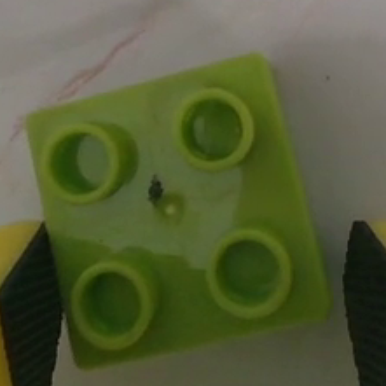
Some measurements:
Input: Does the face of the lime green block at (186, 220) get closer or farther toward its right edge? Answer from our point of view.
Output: closer
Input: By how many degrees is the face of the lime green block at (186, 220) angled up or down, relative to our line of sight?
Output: down by 9°
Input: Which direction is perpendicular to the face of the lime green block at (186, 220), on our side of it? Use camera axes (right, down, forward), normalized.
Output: [-0.19, 0.12, -0.97]
